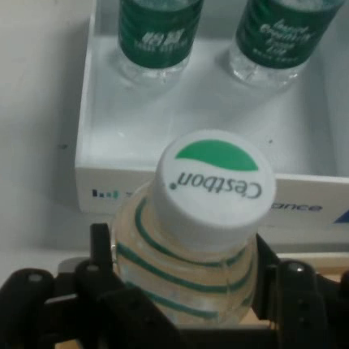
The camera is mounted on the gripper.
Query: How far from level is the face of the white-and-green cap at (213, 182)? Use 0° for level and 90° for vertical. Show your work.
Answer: Normal (right, down, forward): [0.14, -0.61, -0.78]
Up: [0.12, -0.40, -0.91]
Result: 14 deg
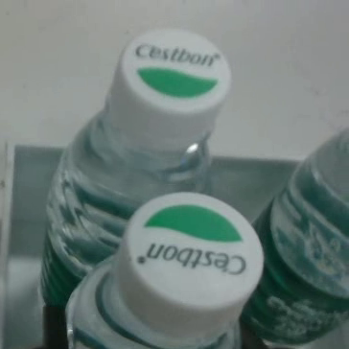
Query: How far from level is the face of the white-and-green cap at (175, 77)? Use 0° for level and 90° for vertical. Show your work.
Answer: Normal (right, down, forward): [0.22, -0.50, -0.84]
Up: [0.24, -0.54, -0.81]
Result: 3 deg
